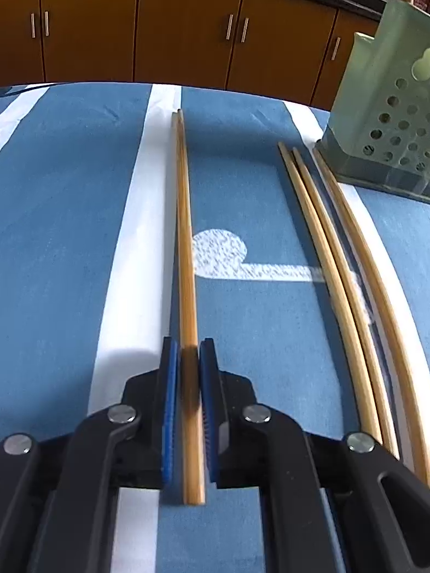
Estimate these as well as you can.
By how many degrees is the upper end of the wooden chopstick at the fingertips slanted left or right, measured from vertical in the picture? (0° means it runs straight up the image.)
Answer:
Left by 2°
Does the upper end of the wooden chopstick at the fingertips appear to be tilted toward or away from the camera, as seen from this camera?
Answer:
Away from the camera
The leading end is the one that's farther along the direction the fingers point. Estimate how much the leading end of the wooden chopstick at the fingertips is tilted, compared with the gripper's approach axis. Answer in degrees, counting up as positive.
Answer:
34
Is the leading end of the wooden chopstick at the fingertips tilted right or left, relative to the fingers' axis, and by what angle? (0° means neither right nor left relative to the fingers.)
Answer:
Left by 2°
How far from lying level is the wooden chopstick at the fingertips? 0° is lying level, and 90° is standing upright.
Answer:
2°
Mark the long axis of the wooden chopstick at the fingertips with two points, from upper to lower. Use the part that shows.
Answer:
(180, 109) and (195, 505)
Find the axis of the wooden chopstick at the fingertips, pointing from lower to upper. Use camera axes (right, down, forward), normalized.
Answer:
[-0.08, -0.80, 0.60]
